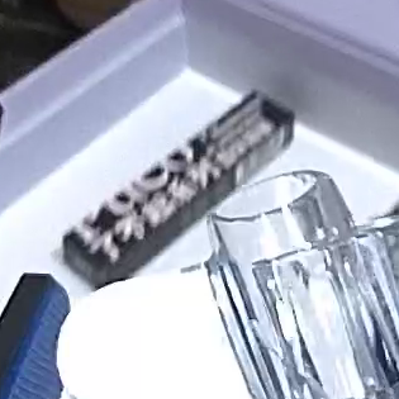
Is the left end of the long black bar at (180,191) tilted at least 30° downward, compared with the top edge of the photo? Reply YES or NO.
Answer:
YES
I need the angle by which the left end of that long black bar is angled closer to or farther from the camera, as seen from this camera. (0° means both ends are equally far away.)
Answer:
28° closer
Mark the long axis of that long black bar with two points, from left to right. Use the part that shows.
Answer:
(74,275) and (286,106)
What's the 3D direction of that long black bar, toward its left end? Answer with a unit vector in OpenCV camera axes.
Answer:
(-0.68, 0.56, -0.47)
